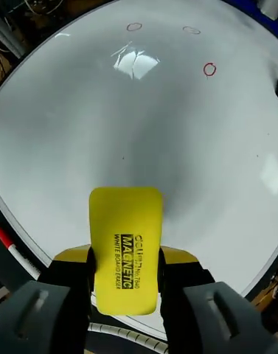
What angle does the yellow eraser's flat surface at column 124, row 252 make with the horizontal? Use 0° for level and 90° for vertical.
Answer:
7 degrees.
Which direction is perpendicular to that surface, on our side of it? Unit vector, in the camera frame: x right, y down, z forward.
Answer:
x=0.08, y=-0.15, z=-0.99
